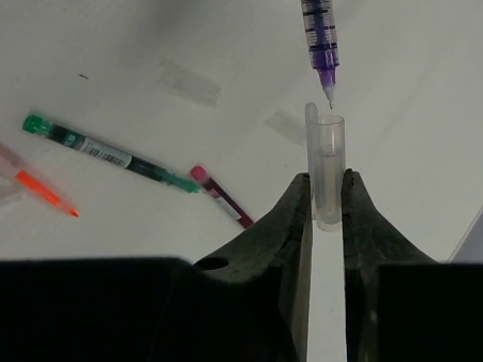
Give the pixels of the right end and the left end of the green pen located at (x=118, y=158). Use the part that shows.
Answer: (x=199, y=190) and (x=25, y=120)
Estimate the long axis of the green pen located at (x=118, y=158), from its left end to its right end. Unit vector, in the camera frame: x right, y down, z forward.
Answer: [0.68, 0.33, 0.66]
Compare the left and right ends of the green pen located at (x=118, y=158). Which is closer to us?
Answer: Left
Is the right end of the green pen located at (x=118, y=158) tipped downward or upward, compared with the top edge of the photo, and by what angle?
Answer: 22° down
